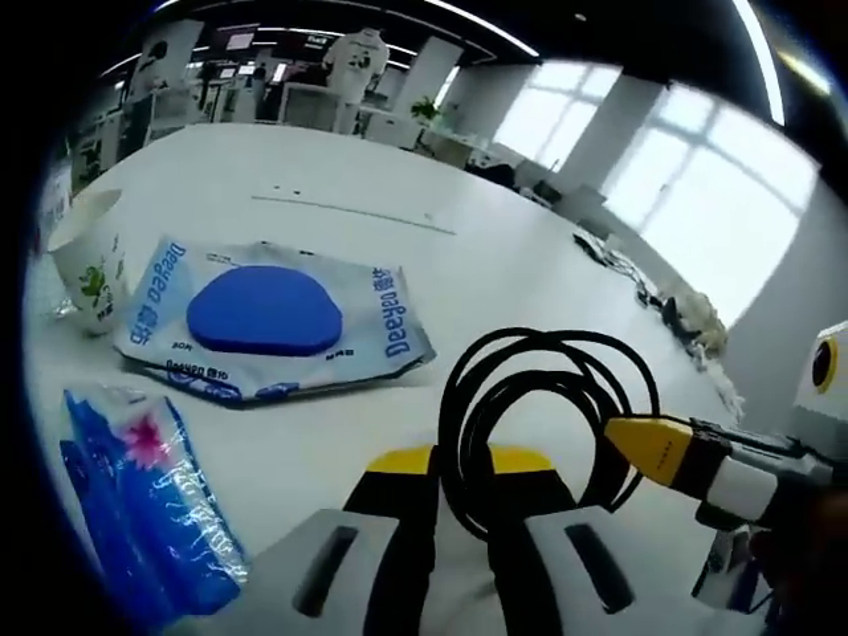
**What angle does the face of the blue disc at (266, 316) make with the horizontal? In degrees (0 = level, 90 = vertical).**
3 deg

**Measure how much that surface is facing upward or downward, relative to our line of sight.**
42 deg upward

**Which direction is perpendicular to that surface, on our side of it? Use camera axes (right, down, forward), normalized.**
x=0.38, y=-0.66, z=-0.65

